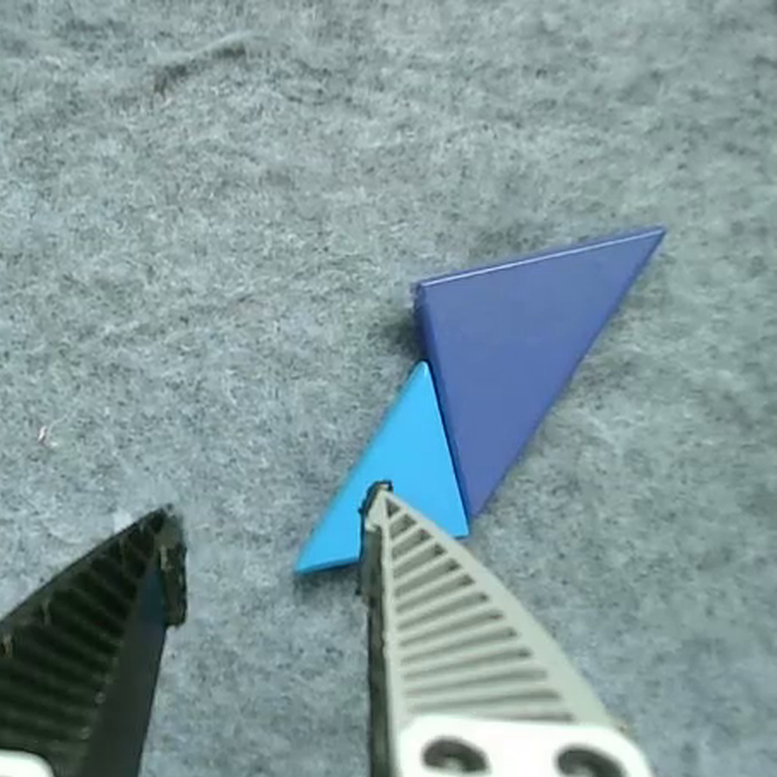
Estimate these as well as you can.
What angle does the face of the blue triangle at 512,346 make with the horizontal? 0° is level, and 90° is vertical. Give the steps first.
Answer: Normal (right, down, forward): x=0.15, y=-0.02, z=-0.99
Up: x=0.12, y=-0.03, z=-0.99
Result: 2 degrees
